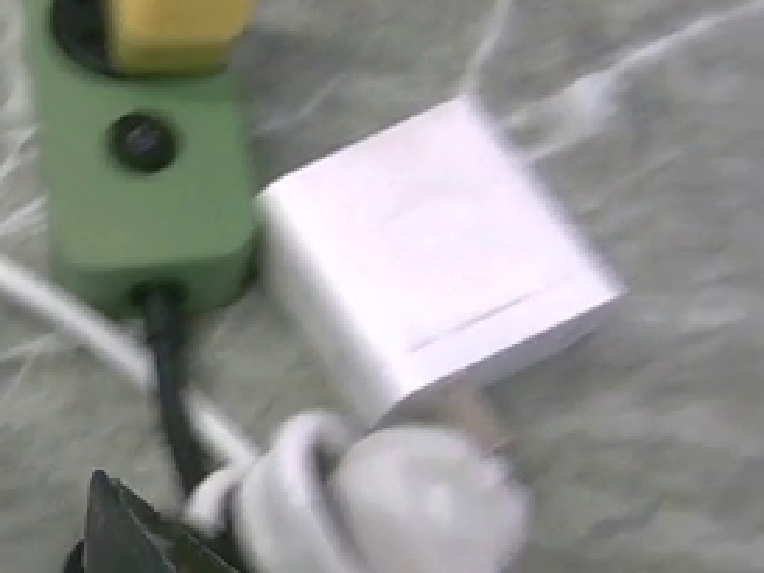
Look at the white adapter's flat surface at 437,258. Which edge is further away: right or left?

Right

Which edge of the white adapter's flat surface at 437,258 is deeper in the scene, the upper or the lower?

Upper

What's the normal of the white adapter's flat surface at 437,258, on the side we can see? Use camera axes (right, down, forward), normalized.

[0.21, -0.41, -0.89]

